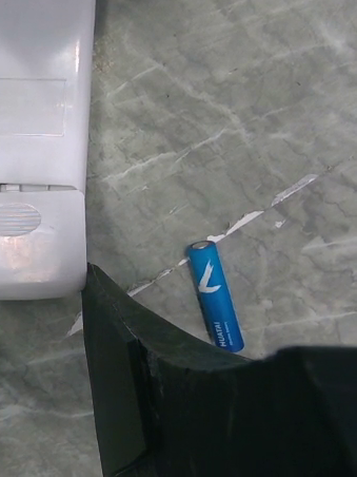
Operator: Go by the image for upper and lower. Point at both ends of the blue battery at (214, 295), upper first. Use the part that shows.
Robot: (201, 241) and (229, 352)
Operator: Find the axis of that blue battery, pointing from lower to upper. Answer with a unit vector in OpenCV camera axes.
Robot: [-0.22, -0.93, -0.29]
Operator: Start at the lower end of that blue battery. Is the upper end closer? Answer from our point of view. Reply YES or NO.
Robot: YES
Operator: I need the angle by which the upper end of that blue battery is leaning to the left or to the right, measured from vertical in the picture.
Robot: 14° left
